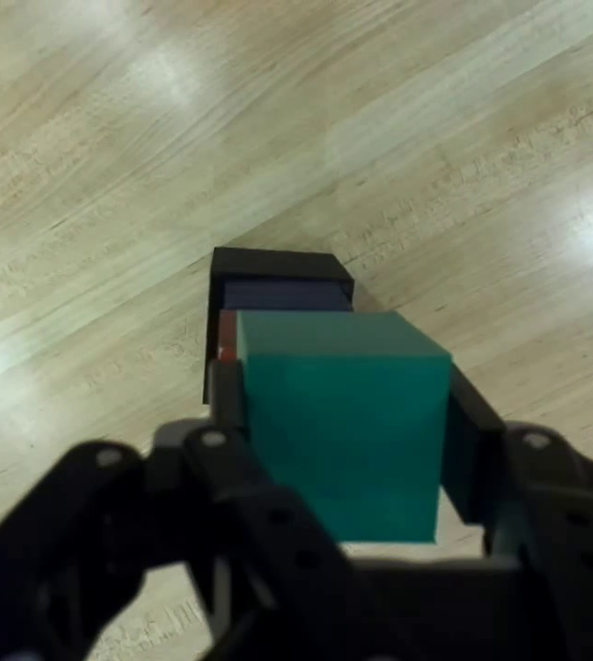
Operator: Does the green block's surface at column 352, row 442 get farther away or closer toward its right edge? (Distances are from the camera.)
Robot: Farther away.
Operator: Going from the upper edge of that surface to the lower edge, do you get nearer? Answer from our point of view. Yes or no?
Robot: No.
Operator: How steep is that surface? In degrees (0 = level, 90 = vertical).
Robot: 9°.
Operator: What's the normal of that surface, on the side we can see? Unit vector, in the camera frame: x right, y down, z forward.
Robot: x=0.09, y=0.14, z=-0.99
